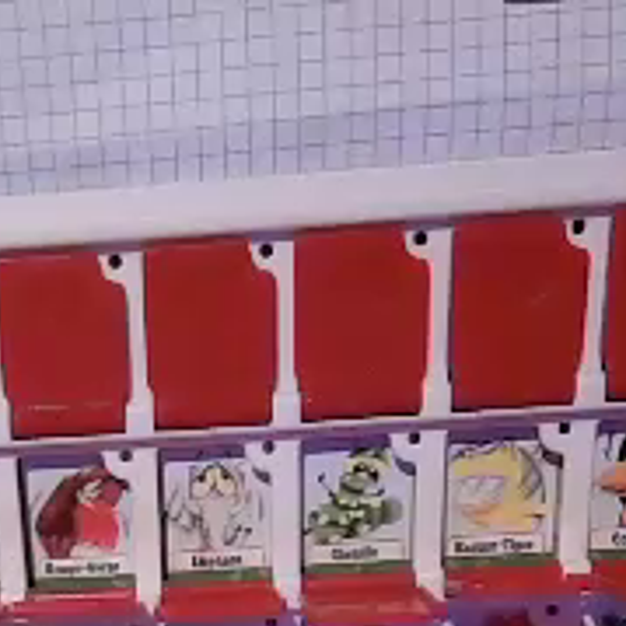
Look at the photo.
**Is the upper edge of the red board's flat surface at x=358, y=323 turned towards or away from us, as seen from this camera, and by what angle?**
3° towards us

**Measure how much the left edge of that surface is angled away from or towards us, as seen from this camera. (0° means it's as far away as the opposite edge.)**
7° towards us

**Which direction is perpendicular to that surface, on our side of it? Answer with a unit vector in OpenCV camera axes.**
[0.09, 0.04, -1.00]

